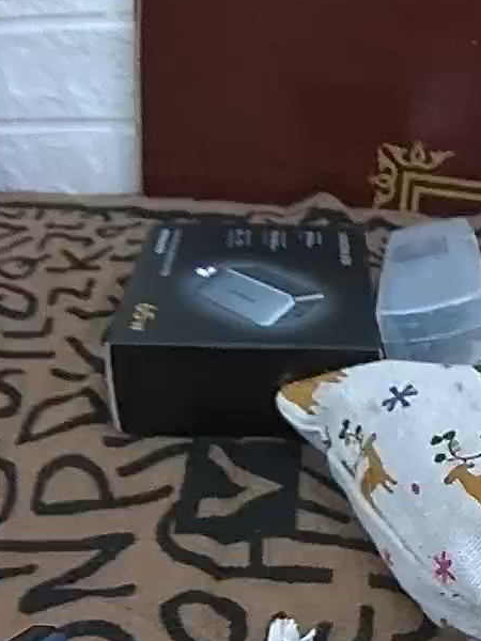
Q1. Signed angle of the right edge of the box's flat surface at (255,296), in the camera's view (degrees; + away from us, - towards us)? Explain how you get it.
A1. Normal (right, down, forward): x=-0.01, y=-0.84, z=-0.55
Result: 0

